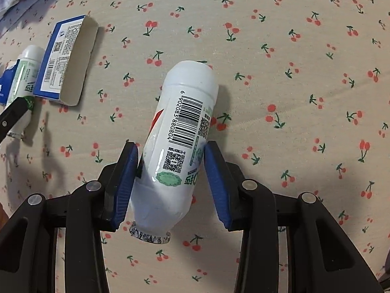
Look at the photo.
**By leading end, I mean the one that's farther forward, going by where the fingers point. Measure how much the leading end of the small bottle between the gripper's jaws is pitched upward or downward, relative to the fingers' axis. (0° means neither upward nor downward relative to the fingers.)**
57 degrees upward.

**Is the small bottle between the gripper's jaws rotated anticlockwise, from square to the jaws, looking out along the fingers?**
Nope.

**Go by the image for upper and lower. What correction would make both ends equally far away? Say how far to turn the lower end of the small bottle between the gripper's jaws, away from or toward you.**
Turn it 3 degrees away from me.

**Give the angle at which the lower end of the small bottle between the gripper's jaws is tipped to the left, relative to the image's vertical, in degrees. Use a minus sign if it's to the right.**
16

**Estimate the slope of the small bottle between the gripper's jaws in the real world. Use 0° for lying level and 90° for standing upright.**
8 degrees.

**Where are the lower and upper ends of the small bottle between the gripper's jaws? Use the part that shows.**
(147, 242) and (198, 62)

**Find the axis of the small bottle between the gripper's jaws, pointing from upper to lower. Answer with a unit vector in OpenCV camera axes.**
x=-0.25, y=0.96, z=-0.10

